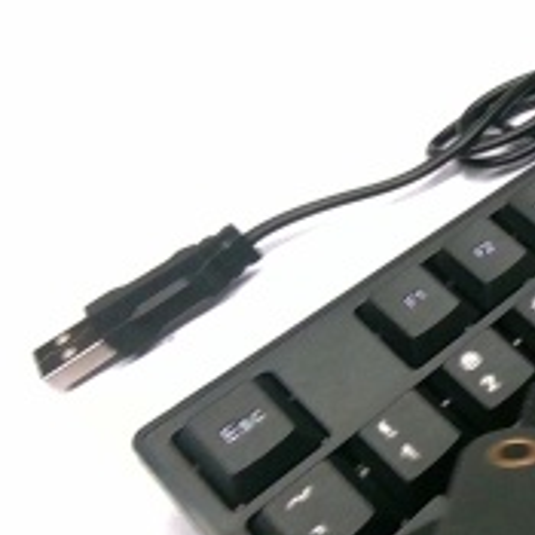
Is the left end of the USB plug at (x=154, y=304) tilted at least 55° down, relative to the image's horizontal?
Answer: no
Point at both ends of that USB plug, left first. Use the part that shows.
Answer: (x=42, y=376) and (x=249, y=242)
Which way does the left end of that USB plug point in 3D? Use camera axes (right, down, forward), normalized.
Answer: (-0.79, 0.61, -0.07)
